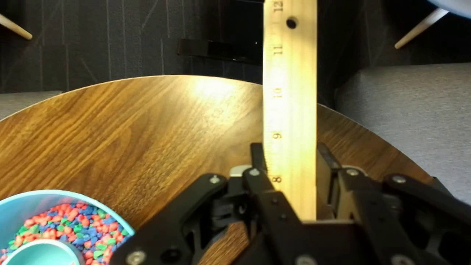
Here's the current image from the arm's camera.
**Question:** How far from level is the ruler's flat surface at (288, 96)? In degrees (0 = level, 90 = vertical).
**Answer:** 4°

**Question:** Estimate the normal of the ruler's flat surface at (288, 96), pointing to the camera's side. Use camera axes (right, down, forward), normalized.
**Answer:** [0.01, 0.00, -1.00]

